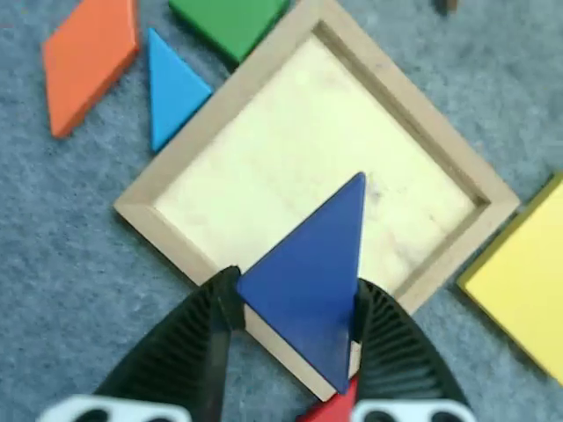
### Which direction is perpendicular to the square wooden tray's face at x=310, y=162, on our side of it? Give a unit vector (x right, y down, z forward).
[0.06, 0.11, -0.99]

